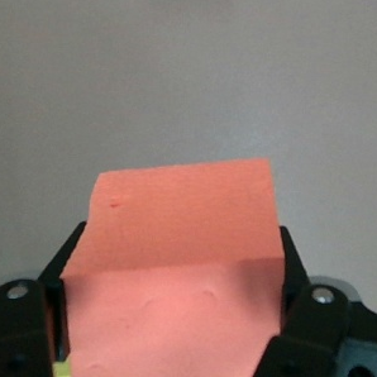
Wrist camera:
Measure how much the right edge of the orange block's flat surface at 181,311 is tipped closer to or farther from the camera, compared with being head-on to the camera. 1 degree closer
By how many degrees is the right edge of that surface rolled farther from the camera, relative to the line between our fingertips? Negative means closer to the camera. 2
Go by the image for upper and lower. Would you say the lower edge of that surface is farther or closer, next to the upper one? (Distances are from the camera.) Farther
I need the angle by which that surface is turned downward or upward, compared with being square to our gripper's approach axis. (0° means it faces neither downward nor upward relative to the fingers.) 1 degree down
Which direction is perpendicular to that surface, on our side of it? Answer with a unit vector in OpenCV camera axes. (-0.01, 0.33, -0.95)
